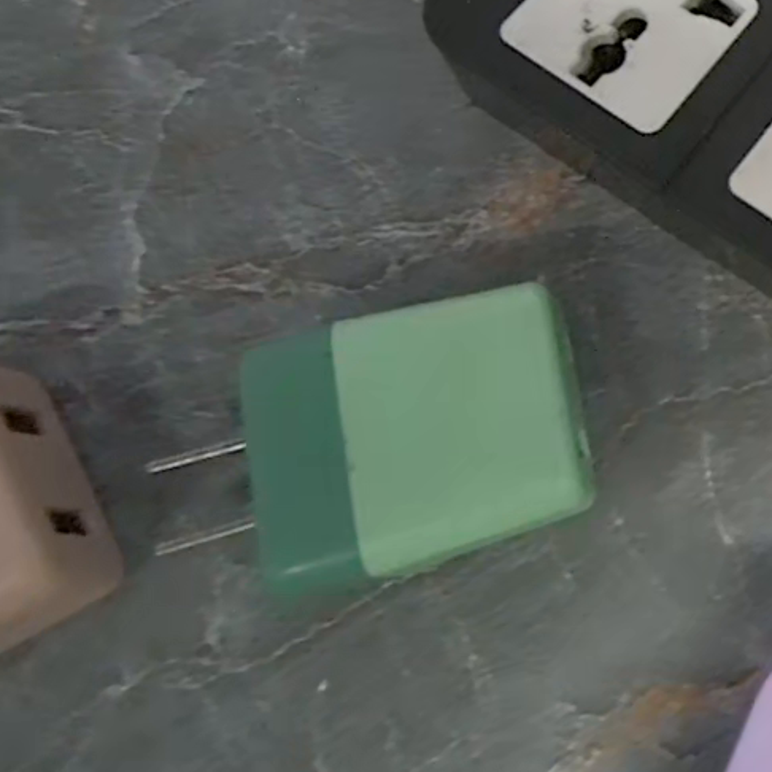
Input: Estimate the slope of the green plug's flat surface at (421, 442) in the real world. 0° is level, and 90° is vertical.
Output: 3 degrees
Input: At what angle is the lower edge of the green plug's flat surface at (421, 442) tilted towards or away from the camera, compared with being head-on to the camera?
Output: Towards by 5 degrees
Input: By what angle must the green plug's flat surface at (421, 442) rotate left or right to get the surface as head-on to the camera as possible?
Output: Turn it right by 12 degrees
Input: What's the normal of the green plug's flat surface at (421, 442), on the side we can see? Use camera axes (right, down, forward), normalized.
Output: (-0.23, -0.12, -0.97)
